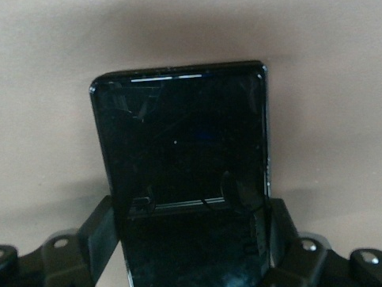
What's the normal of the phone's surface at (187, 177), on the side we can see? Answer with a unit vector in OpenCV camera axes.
[-0.06, 0.39, -0.92]
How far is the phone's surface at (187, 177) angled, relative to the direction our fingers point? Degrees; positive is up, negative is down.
-8
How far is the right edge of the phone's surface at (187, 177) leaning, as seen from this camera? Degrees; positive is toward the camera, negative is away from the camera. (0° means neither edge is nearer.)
4
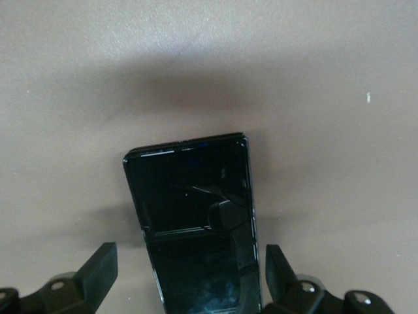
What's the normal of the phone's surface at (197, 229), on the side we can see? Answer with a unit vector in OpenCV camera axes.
[0.04, 0.36, -0.93]
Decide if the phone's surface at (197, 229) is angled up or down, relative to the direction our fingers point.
down
